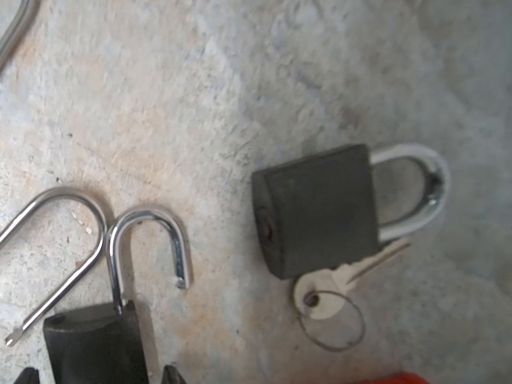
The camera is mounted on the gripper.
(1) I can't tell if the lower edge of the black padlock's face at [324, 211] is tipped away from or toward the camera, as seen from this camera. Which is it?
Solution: Away from the camera
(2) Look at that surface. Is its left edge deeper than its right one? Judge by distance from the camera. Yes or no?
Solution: No
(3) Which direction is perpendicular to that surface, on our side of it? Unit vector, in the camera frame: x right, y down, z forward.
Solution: x=0.44, y=0.13, z=-0.89
